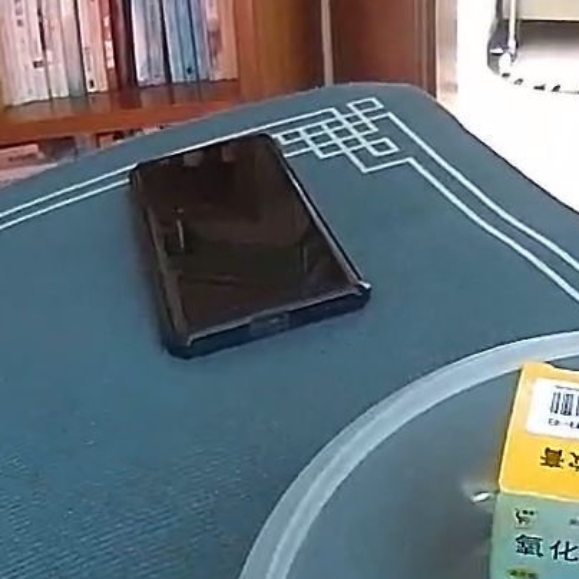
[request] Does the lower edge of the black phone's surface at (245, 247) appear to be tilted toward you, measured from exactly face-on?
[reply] Yes.
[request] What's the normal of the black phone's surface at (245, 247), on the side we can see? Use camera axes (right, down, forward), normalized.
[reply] x=-0.13, y=-0.84, z=-0.53
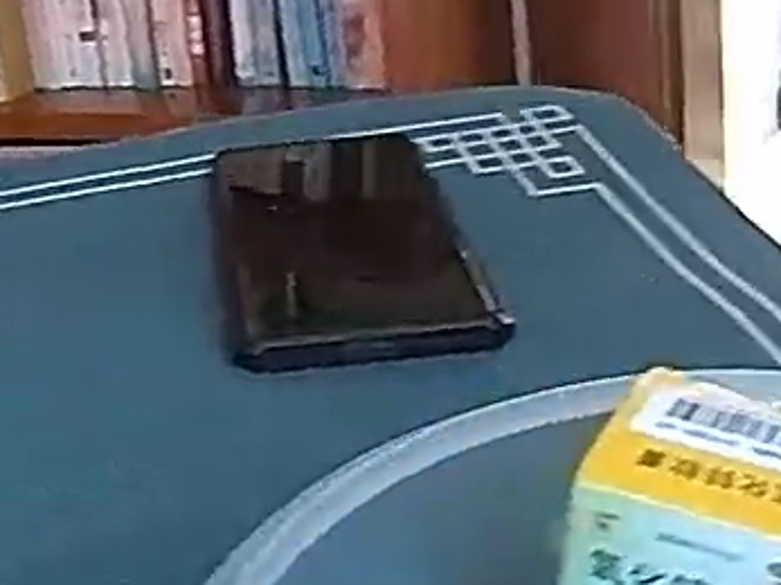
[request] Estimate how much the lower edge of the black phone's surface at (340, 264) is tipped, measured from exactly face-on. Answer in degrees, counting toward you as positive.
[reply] 66
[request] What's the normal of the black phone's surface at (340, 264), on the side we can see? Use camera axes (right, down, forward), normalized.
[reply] x=-0.04, y=-0.90, z=-0.43
